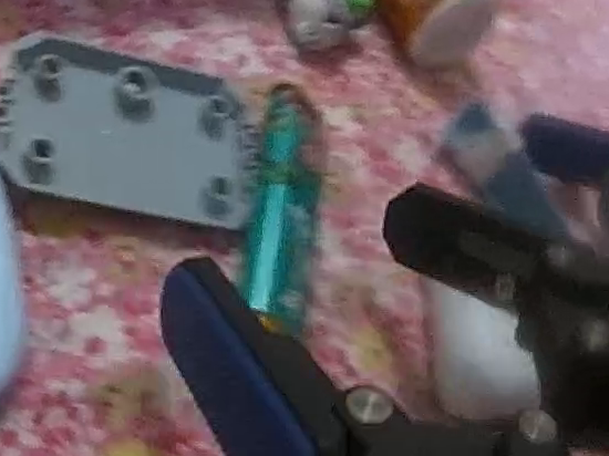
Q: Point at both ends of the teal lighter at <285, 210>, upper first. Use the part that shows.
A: <291, 85> and <270, 334>
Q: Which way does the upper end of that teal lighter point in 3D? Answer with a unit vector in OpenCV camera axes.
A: x=0.04, y=-0.84, z=0.54
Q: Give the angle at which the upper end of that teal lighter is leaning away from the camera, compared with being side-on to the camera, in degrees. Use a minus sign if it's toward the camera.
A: 35
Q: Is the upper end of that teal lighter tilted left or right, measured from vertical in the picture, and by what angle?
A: Right by 5 deg
